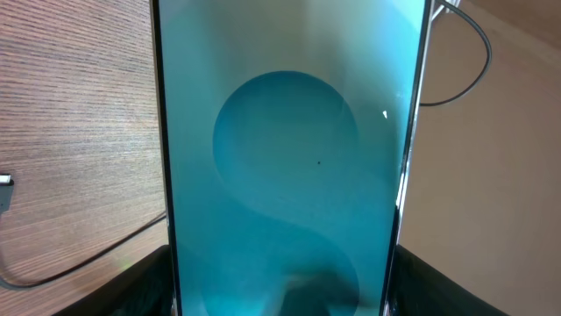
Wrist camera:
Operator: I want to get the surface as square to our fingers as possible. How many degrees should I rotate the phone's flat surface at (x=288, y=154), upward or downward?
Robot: Turn it down by 11 degrees
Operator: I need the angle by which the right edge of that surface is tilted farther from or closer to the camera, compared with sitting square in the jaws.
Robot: Farther by 1 degree
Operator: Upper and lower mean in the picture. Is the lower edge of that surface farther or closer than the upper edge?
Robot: Farther
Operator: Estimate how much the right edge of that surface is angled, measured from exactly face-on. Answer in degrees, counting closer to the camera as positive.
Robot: -3
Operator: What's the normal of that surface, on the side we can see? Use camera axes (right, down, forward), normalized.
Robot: x=0.02, y=0.25, z=-0.97
